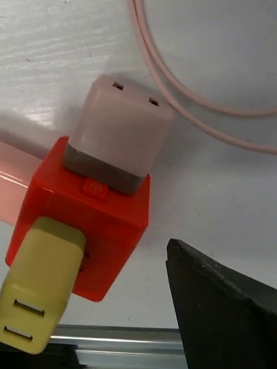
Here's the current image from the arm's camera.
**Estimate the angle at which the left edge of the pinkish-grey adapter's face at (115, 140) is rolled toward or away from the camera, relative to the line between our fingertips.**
away by 9°

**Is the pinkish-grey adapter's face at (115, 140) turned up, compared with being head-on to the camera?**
no

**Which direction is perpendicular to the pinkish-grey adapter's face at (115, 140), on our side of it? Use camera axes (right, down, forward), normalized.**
[-0.03, 0.41, -0.91]

